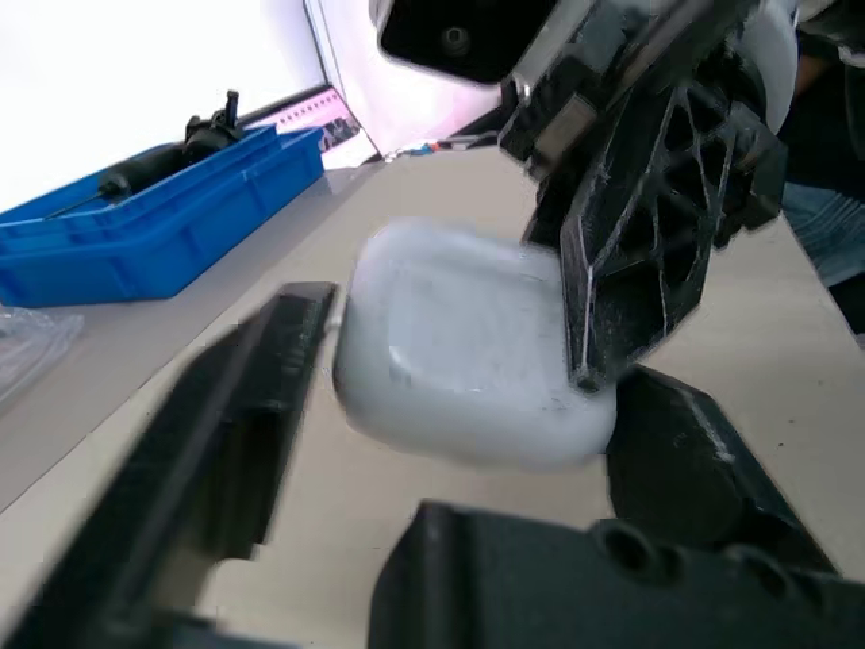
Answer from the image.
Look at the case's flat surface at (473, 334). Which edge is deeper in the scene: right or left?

right

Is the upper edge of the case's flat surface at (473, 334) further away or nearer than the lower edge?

further away

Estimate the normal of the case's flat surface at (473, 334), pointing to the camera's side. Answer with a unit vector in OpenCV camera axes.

x=0.17, y=-0.46, z=-0.87

